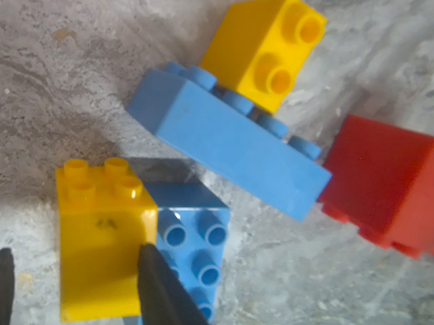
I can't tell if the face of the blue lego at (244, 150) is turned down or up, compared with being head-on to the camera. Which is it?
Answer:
down
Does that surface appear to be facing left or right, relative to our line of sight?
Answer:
right
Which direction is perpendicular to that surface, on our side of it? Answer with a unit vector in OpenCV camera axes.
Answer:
[0.50, 0.38, -0.77]
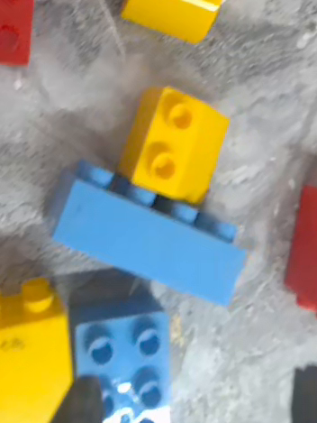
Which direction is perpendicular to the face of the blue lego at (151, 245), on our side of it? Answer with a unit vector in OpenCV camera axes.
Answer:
[0.25, 0.20, -0.95]
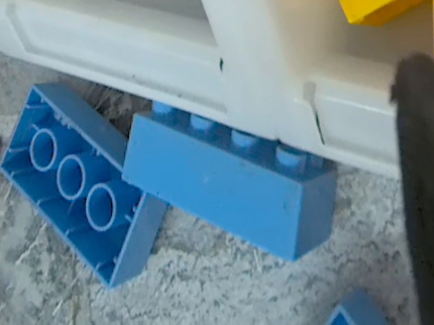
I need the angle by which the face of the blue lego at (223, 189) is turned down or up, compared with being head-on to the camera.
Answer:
down by 10°
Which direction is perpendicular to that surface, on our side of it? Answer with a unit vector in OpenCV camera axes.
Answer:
[-0.48, 0.12, -0.87]
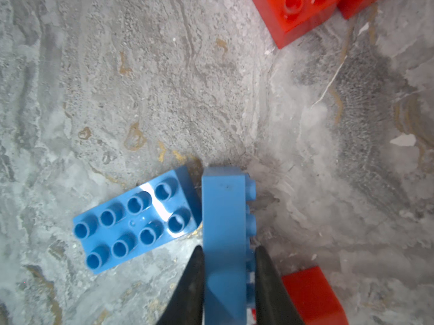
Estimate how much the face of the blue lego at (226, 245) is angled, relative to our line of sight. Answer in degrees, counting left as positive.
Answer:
0
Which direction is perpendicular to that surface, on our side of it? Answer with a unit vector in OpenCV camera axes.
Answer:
[-0.04, 0.02, -1.00]
